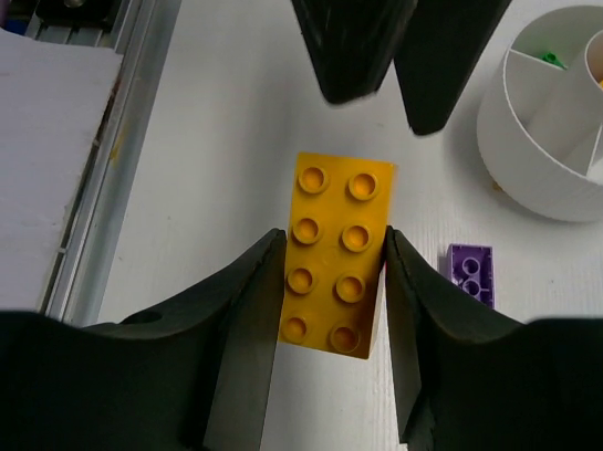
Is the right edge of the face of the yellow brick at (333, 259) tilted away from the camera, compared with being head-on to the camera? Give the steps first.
Normal (right, down, forward): (-0.22, 0.06, -0.97)
Result: no

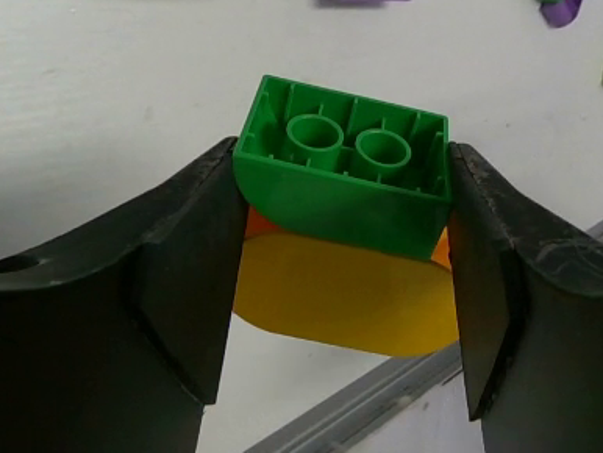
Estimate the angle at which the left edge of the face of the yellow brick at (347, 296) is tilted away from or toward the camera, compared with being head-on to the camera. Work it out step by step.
Normal (right, down, forward): (-0.13, 0.72, -0.68)
Result: 7 deg away from the camera

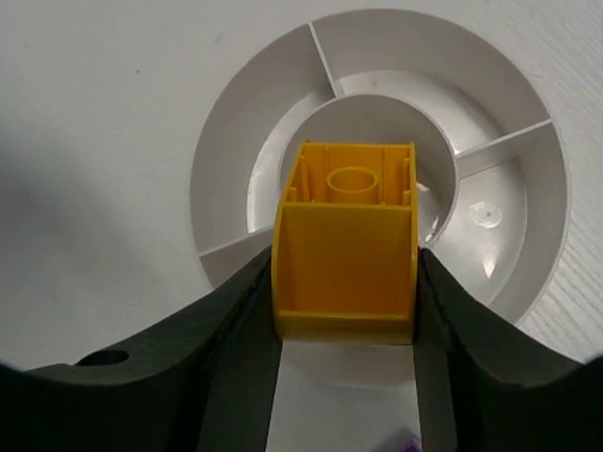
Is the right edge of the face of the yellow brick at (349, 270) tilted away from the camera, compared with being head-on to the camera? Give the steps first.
Normal (right, down, forward): (-0.26, 0.15, -0.95)
Result: no

